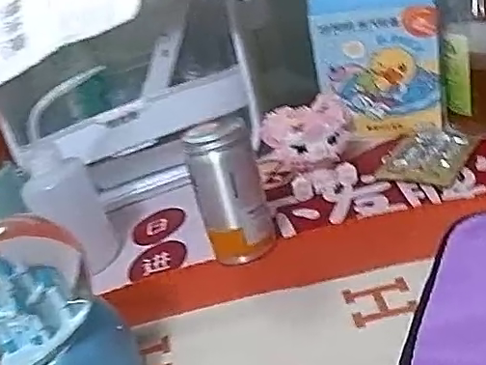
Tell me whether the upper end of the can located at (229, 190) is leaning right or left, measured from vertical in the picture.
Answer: Left
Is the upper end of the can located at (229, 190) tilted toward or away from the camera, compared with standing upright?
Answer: Away
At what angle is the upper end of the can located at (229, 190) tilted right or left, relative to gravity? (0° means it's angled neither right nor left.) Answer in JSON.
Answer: {"direction": "right", "degrees": 1}
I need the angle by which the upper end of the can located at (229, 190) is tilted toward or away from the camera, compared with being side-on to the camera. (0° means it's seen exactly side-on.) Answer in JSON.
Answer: {"direction": "toward", "degrees": 18}
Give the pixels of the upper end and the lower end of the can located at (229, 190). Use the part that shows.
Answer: (210, 120) and (249, 260)
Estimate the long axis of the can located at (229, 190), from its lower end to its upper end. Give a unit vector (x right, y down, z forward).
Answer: (-0.26, -0.92, -0.30)
